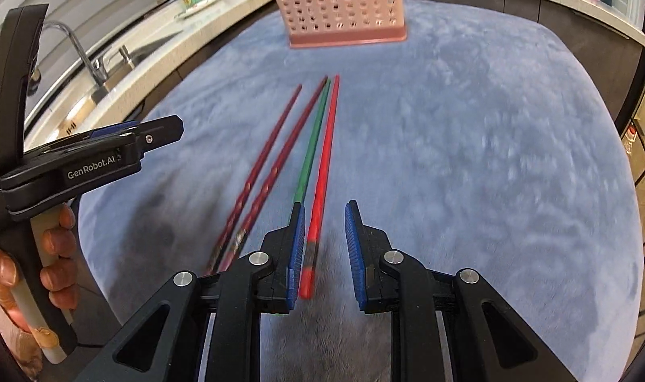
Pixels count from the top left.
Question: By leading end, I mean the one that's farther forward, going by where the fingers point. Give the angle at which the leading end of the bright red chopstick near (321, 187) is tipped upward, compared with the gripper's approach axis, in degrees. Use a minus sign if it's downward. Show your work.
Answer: Ends: upper (338, 74); lower (304, 298)
Axis, lower to upper (right, down, forward): (0.12, -0.85, 0.52)
Fingers: (0.00, -0.41, 0.91)
Result: 34

